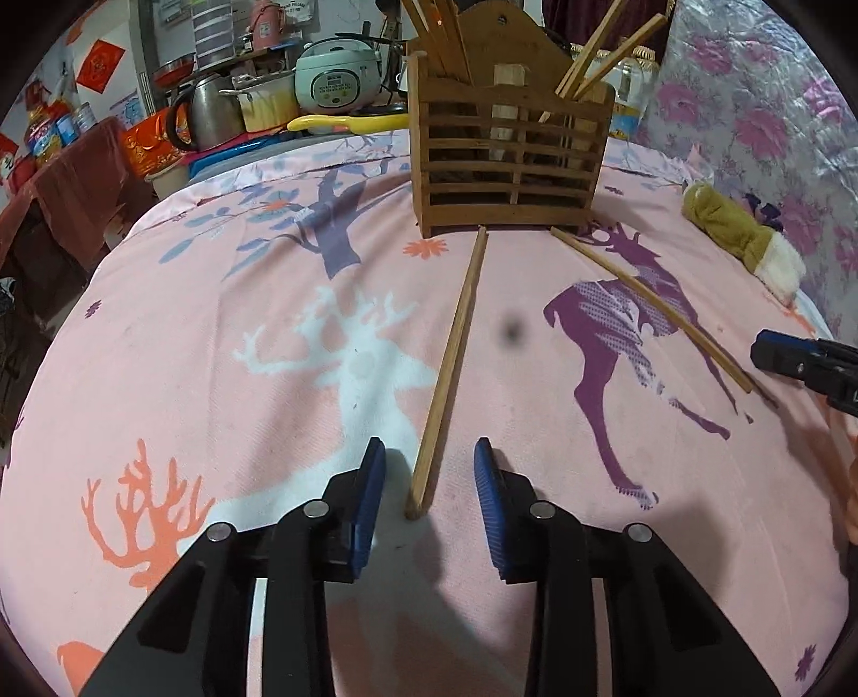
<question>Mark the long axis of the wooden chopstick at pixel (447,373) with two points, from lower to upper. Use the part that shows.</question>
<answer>(408,519) and (483,226)</answer>
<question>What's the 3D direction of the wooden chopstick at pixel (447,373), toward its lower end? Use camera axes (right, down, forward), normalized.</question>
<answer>x=-0.23, y=0.74, z=-0.64</answer>
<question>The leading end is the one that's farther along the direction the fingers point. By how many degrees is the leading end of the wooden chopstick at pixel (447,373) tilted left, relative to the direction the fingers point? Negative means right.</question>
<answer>-17</answer>
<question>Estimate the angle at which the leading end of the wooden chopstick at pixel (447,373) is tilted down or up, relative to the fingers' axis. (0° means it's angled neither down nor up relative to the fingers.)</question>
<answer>up by 37°</answer>
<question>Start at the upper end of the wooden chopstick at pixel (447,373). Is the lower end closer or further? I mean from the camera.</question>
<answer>closer</answer>
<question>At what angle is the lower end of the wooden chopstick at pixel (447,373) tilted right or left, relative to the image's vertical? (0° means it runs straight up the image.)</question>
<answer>left by 14°</answer>
